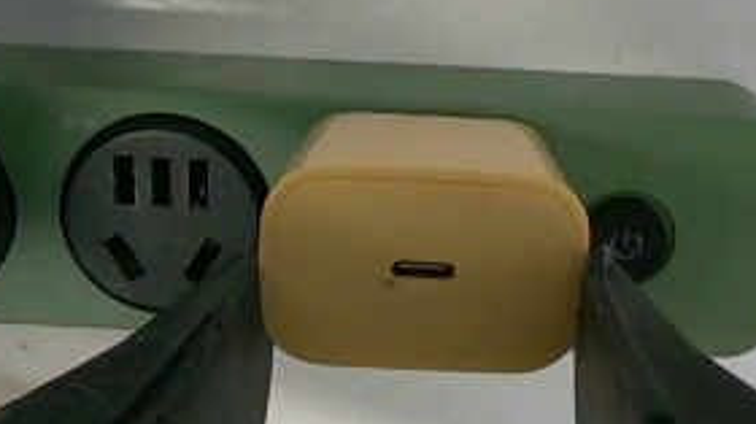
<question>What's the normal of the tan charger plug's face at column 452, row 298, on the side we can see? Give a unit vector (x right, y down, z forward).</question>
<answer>(-0.08, 0.33, -0.94)</answer>
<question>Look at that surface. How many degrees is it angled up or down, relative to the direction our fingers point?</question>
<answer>Up by 34°.</answer>
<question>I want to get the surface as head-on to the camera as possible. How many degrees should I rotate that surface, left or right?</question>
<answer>Turn it right by 1°.</answer>
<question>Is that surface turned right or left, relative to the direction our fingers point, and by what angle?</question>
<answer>Right by 1°.</answer>
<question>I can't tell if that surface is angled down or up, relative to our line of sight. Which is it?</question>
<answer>Down.</answer>
